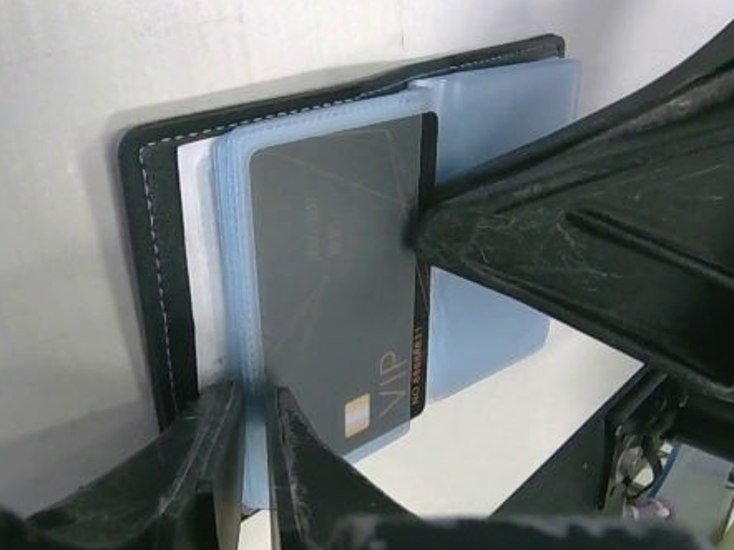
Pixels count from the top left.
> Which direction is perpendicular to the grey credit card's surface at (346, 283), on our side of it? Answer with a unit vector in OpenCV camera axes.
x=0.72, y=0.26, z=-0.65
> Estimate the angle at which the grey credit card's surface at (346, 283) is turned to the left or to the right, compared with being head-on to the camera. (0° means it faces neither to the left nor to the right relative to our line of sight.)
46° to the right
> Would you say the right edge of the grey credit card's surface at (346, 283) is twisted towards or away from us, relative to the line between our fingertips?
away from us
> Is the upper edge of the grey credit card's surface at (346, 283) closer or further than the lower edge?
closer
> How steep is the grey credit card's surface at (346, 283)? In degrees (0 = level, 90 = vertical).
2°
